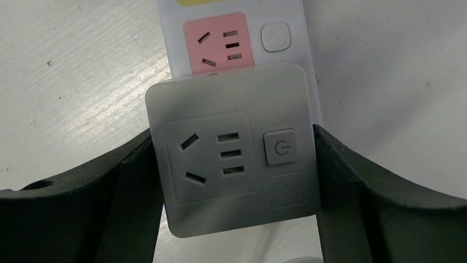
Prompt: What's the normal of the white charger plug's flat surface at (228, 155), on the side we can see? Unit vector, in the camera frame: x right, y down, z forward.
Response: (-0.01, 0.21, -0.98)

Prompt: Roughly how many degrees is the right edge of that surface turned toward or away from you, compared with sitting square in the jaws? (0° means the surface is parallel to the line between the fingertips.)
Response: 4 deg away from me

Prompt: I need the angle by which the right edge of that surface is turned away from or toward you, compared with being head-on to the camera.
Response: 1 deg toward me

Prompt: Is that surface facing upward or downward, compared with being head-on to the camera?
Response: Downward

